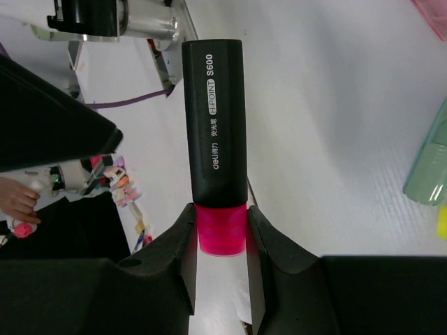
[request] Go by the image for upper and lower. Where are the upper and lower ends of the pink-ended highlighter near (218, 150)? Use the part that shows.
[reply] (215, 39) and (221, 255)
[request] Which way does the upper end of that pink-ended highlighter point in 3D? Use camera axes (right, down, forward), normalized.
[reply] x=-0.02, y=-0.92, z=-0.38
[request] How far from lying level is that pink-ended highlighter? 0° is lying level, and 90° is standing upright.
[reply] 4 degrees.
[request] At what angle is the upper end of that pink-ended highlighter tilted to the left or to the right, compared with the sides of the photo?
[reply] Left by 2 degrees.
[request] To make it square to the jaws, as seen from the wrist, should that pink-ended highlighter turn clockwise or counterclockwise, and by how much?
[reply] Turn it CW by 1 degree.
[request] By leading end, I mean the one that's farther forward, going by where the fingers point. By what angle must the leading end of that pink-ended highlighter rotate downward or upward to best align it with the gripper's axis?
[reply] Turn it down by 64 degrees.
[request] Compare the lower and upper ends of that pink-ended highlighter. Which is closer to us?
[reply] Upper.
